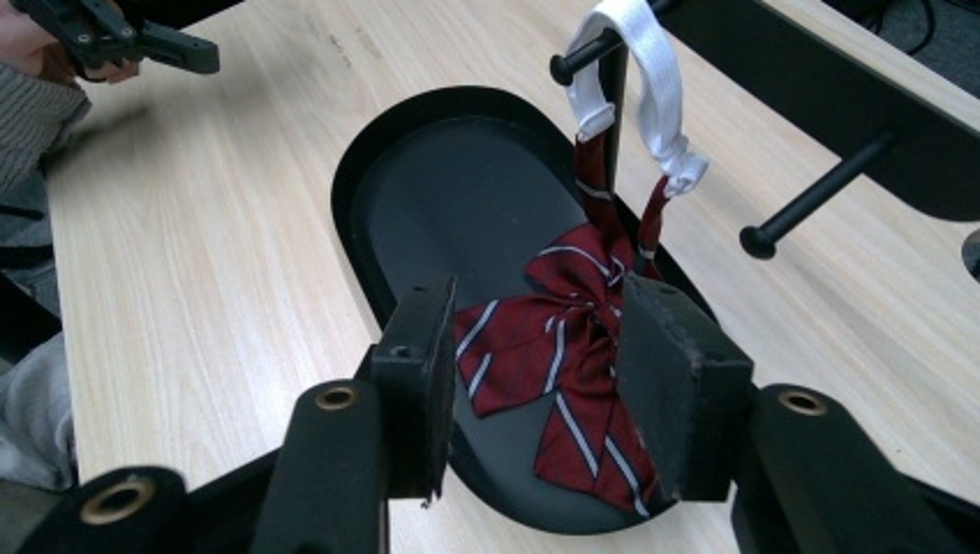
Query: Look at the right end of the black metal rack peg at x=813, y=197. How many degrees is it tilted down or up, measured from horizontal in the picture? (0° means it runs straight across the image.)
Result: 39 degrees up
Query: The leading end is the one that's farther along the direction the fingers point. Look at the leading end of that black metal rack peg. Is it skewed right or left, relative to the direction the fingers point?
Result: right
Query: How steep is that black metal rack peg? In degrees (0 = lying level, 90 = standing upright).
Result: 2 degrees
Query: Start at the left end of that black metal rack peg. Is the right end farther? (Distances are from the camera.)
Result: yes
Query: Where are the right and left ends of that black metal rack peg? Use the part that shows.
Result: x=893, y=134 and x=746, y=251
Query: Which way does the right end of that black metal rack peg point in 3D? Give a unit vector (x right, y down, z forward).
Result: x=0.80, y=-0.58, z=0.15
